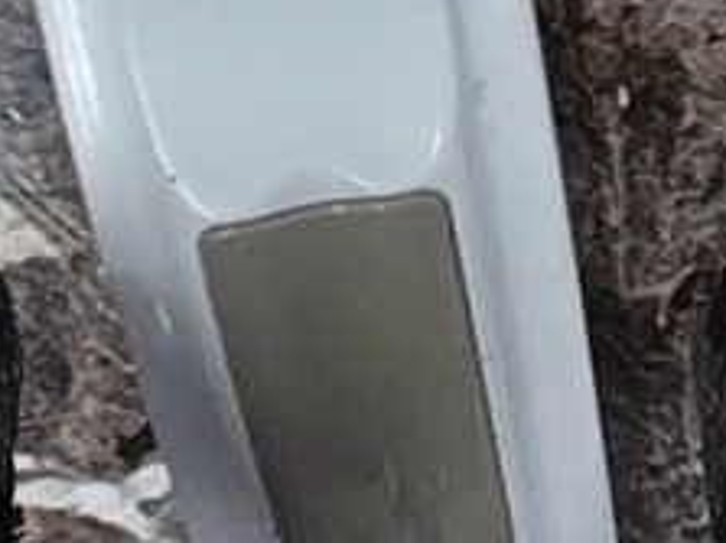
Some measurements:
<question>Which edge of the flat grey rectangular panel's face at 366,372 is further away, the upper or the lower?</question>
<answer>the lower edge</answer>
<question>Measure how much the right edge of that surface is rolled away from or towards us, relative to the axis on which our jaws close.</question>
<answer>away from us by 2°</answer>
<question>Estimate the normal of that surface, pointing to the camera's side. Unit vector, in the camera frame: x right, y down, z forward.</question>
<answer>[0.04, 0.41, -0.91]</answer>
